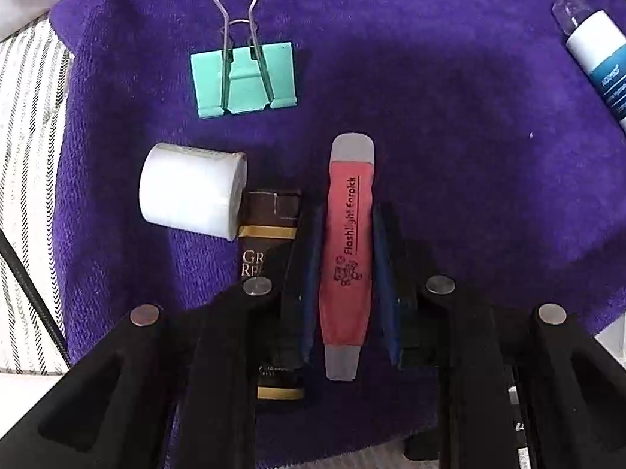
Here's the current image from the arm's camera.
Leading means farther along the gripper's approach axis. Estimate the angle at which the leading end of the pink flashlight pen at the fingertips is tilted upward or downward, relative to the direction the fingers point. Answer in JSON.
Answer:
{"direction": "up", "degrees": 41}
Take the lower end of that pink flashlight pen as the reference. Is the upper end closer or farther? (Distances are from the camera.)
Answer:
Farther.
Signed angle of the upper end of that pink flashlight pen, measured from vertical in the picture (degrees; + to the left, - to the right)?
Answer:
-3
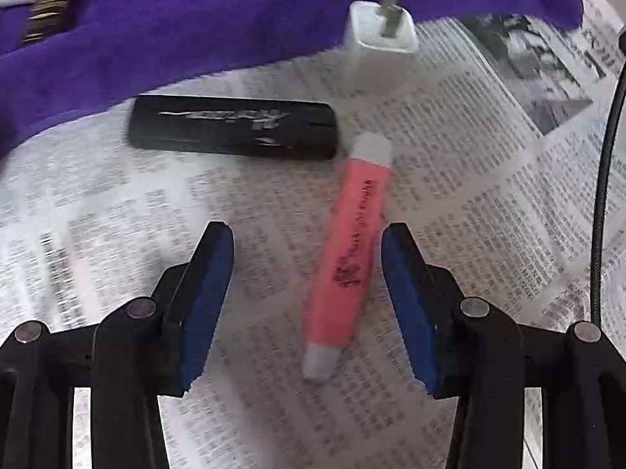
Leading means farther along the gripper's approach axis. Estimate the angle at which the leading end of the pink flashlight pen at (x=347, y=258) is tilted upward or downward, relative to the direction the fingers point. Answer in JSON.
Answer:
{"direction": "up", "degrees": 44}
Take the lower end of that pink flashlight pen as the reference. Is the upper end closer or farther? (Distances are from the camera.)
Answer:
Farther.
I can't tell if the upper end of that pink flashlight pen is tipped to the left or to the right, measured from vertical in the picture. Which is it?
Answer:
Right.
